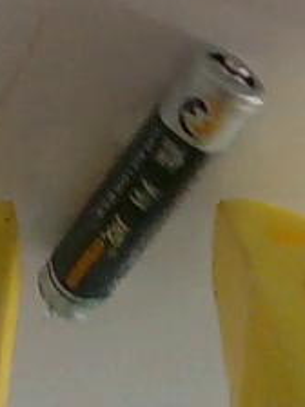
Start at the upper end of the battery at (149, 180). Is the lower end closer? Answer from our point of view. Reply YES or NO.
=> NO
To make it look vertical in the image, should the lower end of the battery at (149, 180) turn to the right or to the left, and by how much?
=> turn it right by 37 degrees
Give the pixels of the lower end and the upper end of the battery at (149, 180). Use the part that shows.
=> (51, 311) and (239, 59)
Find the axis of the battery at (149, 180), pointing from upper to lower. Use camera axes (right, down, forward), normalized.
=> (-0.53, 0.66, 0.53)
